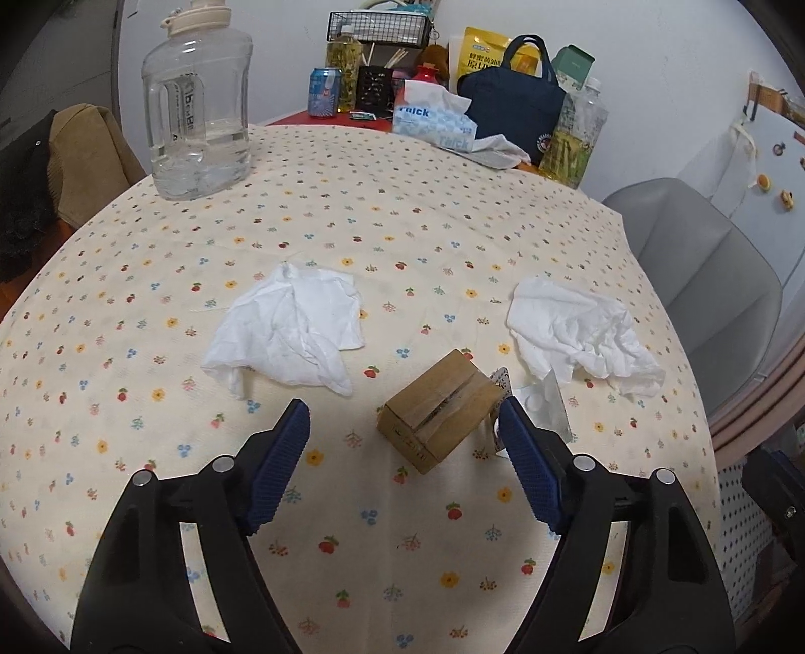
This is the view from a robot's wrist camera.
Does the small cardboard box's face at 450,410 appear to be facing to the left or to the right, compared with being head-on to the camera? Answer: Right
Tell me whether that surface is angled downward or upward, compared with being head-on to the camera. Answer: Up
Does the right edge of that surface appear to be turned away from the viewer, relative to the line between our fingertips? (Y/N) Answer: Y
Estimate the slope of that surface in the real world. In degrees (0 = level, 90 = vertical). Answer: 5 degrees
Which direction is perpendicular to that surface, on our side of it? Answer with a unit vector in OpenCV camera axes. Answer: [0.20, -0.58, -0.79]
